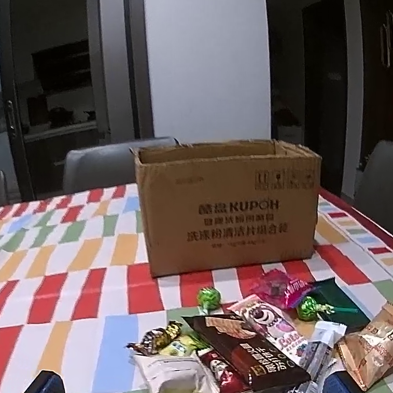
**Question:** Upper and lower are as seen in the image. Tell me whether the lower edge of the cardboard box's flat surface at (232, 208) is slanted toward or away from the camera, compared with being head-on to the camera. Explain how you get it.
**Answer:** Normal (right, down, forward): [0.16, 0.31, -0.94]
Result: away

